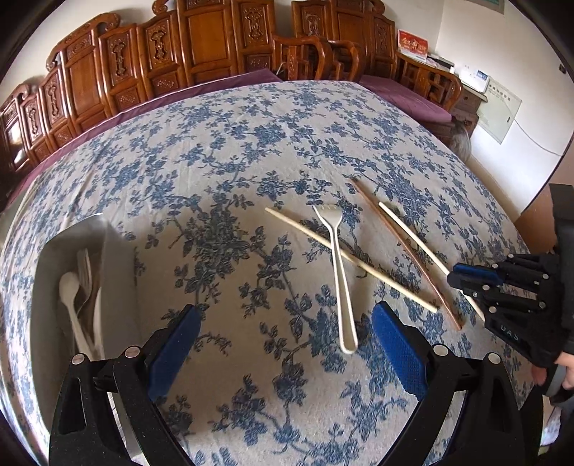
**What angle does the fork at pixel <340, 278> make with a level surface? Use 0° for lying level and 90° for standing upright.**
10°.

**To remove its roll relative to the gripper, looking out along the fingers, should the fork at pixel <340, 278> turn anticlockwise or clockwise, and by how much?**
Turn it 6° clockwise.

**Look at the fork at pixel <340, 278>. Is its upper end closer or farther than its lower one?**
Farther.

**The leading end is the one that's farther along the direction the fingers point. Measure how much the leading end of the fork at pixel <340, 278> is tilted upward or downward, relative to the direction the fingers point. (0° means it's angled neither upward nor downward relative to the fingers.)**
53° up.

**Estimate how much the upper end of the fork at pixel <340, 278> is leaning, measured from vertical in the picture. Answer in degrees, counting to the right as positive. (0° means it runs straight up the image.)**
-8

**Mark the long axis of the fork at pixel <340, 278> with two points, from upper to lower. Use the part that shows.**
<327, 202> and <349, 354>

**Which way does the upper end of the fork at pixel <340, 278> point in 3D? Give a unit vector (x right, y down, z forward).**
x=-0.08, y=-0.91, z=0.41

